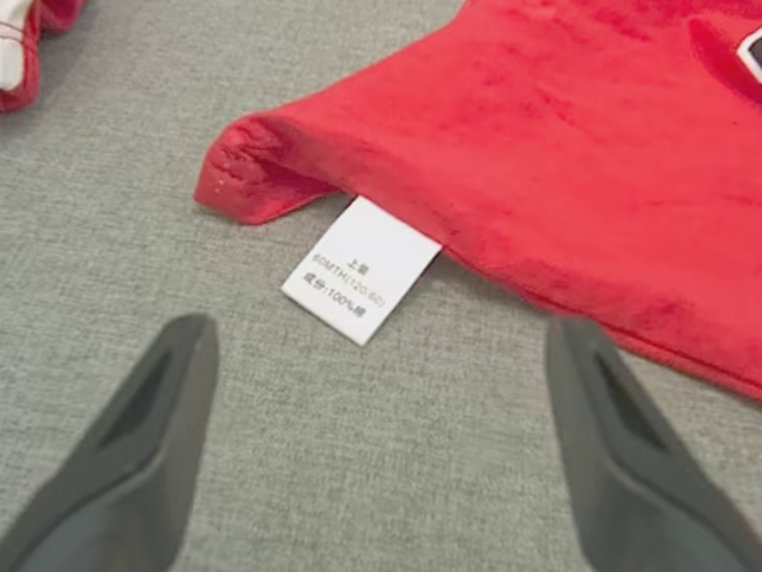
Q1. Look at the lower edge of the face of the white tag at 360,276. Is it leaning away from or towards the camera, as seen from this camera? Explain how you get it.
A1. Normal (right, down, forward): x=-0.06, y=-0.47, z=-0.88
Result: towards

